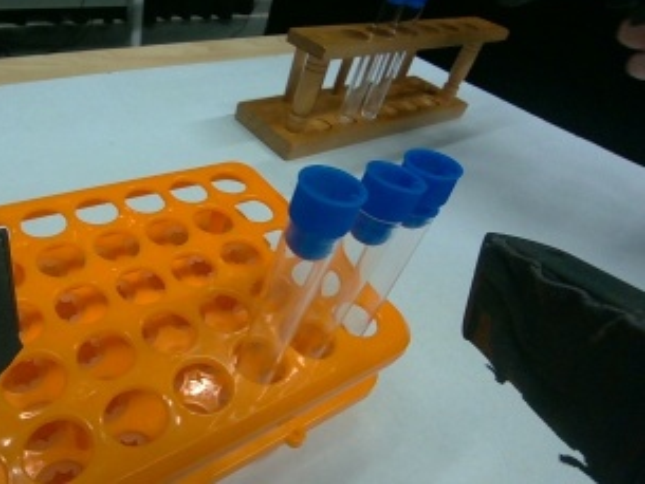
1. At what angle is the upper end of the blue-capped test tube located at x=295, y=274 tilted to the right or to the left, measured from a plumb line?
0°.
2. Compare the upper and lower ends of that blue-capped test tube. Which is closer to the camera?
Upper.
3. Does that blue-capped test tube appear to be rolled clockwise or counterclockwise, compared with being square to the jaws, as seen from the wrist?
CW.
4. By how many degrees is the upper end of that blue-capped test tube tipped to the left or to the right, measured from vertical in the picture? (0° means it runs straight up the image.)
24° right.
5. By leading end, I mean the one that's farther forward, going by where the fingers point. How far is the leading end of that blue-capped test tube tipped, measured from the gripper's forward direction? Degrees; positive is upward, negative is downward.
-64
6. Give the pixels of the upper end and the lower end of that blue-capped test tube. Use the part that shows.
x=341, y=170 and x=249, y=378
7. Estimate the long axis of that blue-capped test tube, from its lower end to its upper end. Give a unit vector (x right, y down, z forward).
[0.32, -0.70, -0.64]
